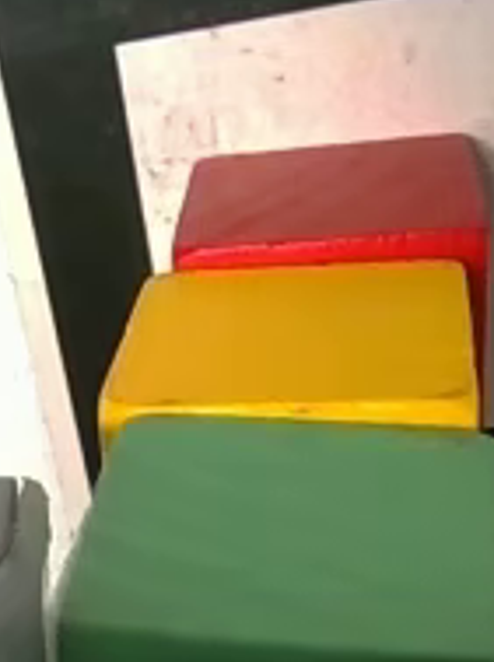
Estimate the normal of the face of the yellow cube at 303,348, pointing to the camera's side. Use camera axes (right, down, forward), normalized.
x=-0.06, y=-0.91, z=-0.42
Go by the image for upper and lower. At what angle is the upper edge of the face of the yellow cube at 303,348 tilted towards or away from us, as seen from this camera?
away by 64 deg
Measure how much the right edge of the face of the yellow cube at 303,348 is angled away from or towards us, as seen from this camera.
towards by 5 deg
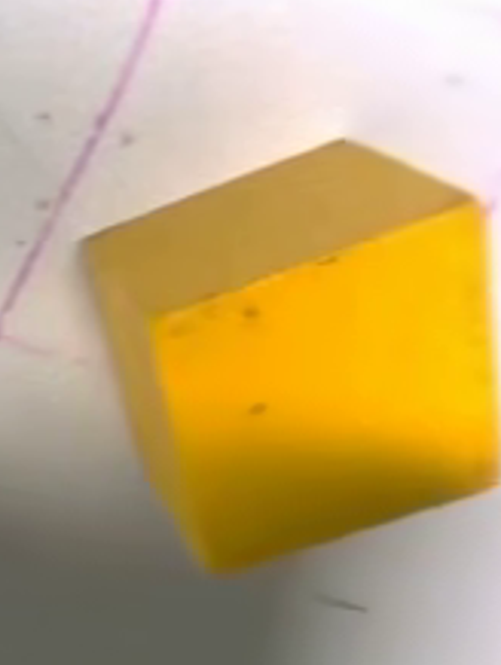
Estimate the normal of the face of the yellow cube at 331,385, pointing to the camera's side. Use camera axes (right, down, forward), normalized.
x=0.32, y=0.30, z=-0.90
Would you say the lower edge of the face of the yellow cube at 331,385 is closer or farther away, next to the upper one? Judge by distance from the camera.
farther away
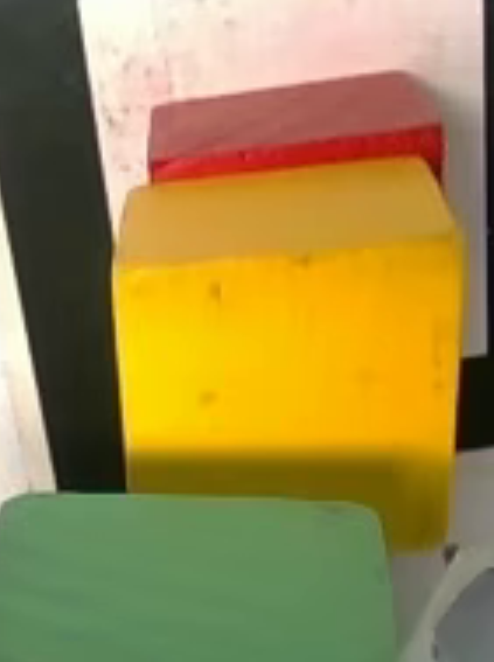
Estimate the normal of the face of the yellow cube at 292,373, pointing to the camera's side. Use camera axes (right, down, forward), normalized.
x=0.01, y=0.27, z=-0.96
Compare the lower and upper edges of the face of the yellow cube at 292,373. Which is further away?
lower
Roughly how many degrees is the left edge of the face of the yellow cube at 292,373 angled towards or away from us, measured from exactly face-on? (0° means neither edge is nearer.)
towards by 2 deg
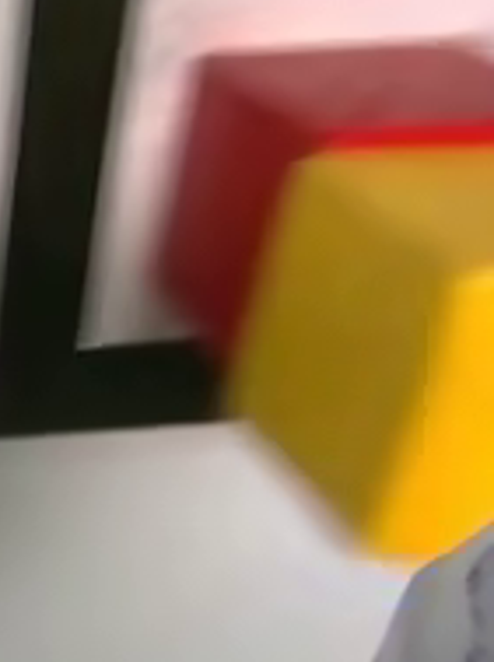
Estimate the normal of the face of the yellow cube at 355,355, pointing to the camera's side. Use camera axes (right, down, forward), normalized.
x=-0.91, y=-0.01, z=-0.40
